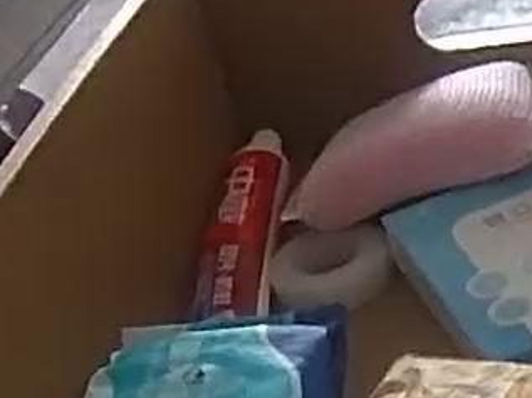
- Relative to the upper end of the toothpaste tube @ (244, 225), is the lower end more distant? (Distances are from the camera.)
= no
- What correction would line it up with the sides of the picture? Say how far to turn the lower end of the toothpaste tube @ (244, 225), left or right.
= turn it 14° right
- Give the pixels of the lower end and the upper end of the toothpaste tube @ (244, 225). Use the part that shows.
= (220, 322) and (269, 130)
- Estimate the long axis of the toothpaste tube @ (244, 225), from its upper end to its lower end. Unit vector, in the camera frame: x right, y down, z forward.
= x=-0.16, y=0.64, z=-0.75
